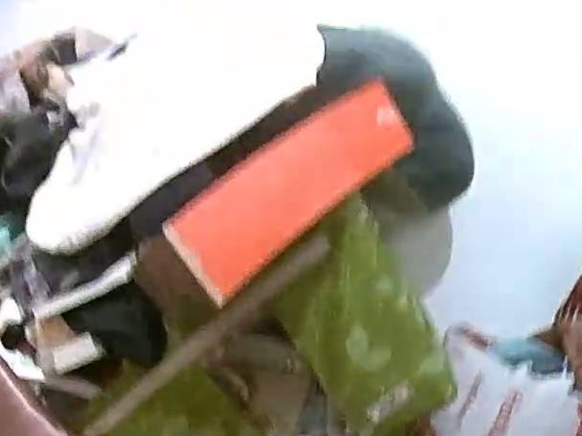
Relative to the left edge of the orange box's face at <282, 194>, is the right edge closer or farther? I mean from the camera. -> Farther.
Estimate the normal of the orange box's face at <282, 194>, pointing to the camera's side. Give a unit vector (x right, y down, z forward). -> (0.42, -0.26, -0.87)
